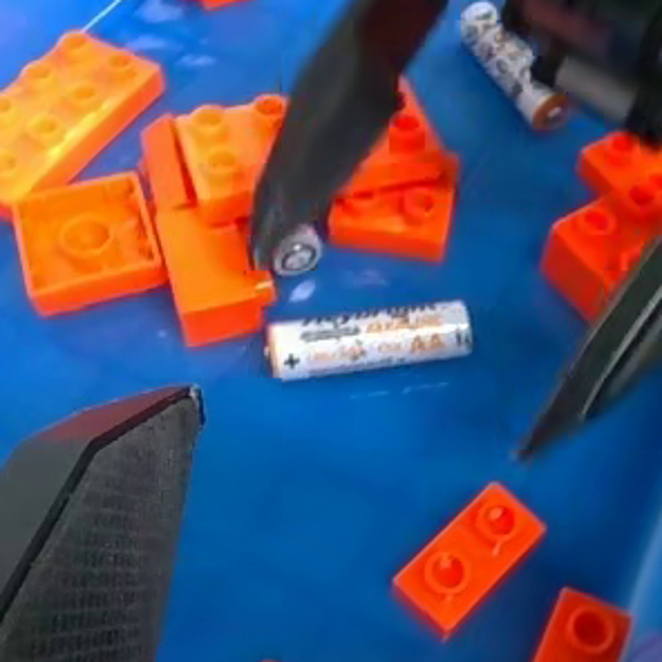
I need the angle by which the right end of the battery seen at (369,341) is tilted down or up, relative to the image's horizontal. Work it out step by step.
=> Ends: right (470,329); left (266,354)
Result: 7 degrees up
